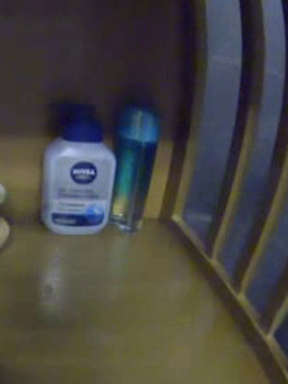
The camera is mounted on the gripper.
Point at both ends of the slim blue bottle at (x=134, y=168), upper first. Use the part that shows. (x=140, y=105) and (x=124, y=231)
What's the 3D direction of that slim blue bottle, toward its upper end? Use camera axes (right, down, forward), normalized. (0.18, -0.87, -0.47)
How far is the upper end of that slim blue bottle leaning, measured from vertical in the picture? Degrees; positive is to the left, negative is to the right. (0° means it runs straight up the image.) -8
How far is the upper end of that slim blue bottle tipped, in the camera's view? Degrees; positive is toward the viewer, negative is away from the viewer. 26
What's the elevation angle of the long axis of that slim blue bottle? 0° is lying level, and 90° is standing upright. 85°.
